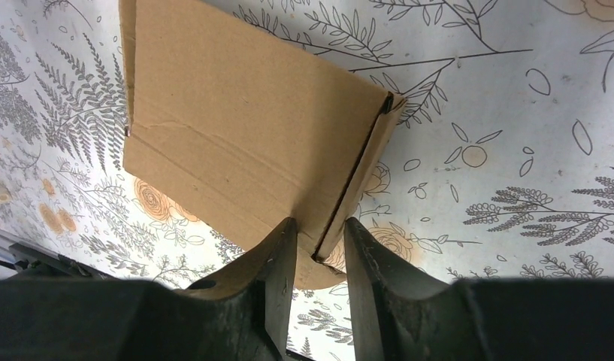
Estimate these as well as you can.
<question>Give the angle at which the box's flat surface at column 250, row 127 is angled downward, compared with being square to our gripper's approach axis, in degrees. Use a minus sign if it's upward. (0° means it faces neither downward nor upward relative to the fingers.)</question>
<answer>-27</answer>
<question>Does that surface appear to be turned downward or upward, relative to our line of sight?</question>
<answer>down</answer>
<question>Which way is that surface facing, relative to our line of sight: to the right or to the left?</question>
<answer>left</answer>
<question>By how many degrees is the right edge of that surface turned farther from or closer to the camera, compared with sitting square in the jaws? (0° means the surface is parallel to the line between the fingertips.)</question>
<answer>closer by 25 degrees</answer>
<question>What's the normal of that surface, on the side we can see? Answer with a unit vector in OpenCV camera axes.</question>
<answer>[-0.46, 0.35, -0.81]</answer>
